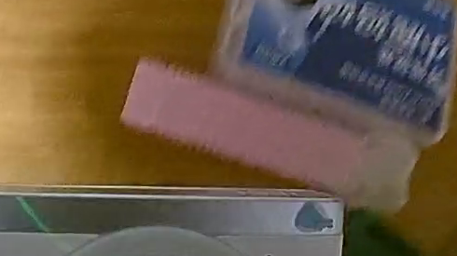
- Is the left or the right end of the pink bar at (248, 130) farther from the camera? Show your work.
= Ends: right (365, 172); left (129, 90)
Axis, left to right (right, down, forward): [0.94, 0.31, 0.15]
Result: Right.
